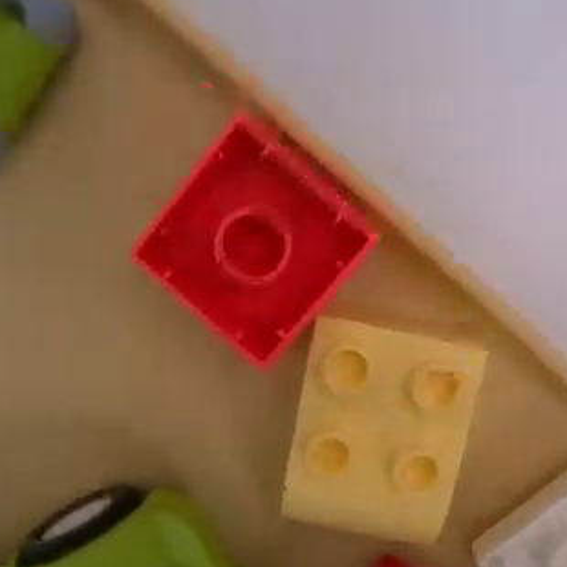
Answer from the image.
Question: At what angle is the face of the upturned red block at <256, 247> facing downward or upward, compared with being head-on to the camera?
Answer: 4 degrees down.

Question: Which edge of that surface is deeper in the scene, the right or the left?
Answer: Left.

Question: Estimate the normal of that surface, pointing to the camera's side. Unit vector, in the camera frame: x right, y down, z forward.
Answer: (-0.13, 0.12, -0.98)

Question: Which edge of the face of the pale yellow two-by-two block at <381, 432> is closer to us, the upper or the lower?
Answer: Upper.

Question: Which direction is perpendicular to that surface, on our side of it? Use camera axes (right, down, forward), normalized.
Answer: (-0.11, 0.14, -0.98)

